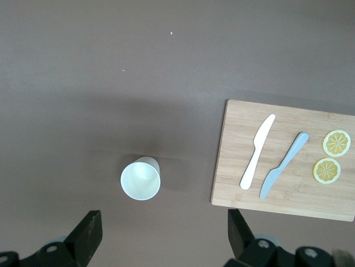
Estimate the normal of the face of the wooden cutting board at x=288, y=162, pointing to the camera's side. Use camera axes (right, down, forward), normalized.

x=-0.02, y=0.15, z=-0.99

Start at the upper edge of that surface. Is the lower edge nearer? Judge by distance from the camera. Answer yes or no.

No

